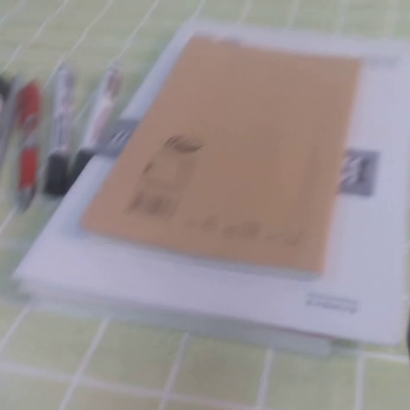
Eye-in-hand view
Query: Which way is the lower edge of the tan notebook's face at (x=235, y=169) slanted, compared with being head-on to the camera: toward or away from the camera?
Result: toward
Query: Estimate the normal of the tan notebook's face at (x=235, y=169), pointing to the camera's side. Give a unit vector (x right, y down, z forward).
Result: [-0.06, -0.68, -0.73]
